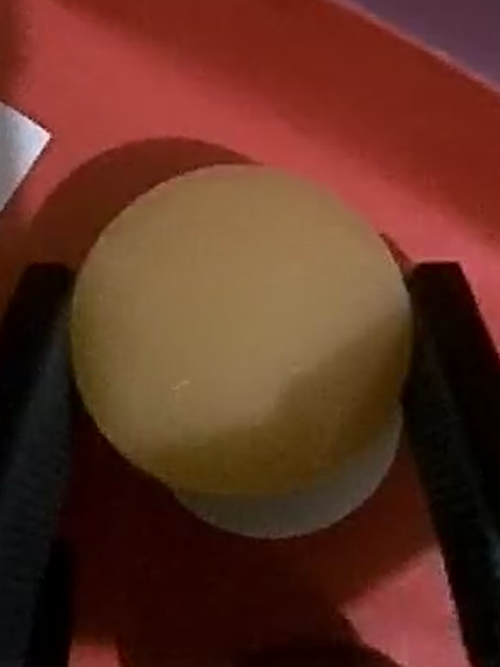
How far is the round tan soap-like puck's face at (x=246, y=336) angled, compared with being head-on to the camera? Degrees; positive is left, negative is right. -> 3
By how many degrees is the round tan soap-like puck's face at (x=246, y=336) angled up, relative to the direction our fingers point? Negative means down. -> 45
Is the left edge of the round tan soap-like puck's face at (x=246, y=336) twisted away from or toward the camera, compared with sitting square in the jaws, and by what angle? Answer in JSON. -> {"direction": "away", "degrees": 3}
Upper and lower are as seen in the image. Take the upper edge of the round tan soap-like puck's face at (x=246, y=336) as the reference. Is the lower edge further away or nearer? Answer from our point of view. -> Nearer
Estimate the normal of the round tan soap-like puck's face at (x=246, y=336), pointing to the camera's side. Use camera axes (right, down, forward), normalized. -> (-0.04, -0.24, -0.97)
